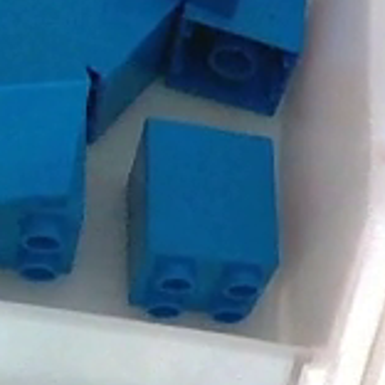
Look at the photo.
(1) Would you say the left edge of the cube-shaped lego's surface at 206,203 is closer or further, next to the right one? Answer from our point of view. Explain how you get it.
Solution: Normal (right, down, forward): [0.17, -0.51, -0.84]
Result: closer
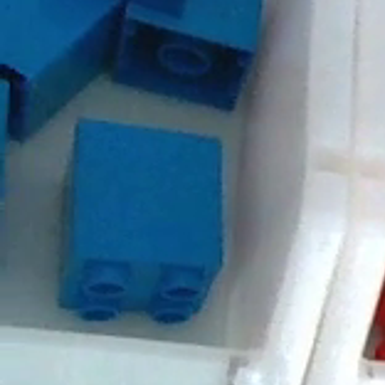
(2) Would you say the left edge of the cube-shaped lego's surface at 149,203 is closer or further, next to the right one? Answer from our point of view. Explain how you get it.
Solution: Normal (right, down, forward): [0.16, -0.47, -0.87]
Result: closer
